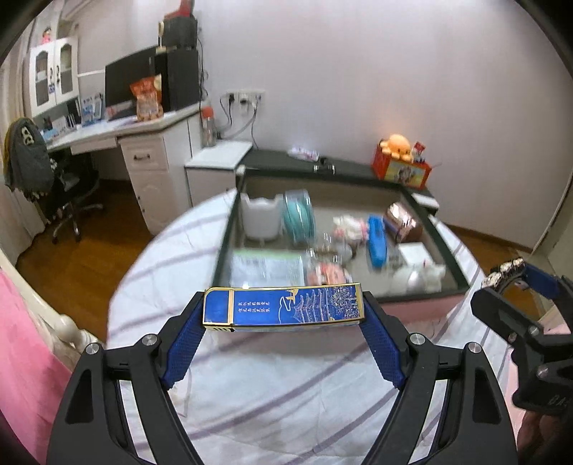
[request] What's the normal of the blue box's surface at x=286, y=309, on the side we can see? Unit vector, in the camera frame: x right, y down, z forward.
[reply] [0.03, -0.58, -0.81]
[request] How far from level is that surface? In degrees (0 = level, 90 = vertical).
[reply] 13 degrees
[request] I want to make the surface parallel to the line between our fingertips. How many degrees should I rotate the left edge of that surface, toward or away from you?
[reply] 0 degrees
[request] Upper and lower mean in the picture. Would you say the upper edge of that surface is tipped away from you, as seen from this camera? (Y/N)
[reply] Y
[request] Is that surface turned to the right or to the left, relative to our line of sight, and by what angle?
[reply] Right by 2 degrees
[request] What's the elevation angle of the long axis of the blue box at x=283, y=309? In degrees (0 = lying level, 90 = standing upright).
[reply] 5 degrees
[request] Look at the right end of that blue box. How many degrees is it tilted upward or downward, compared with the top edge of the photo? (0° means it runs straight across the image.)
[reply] Up by 4 degrees
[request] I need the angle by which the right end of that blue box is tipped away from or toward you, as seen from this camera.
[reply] Away by 3 degrees
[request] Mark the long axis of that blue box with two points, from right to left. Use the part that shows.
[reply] x=362, y=300 and x=202, y=312
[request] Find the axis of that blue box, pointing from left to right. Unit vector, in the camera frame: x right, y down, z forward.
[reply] [1.00, -0.06, 0.08]
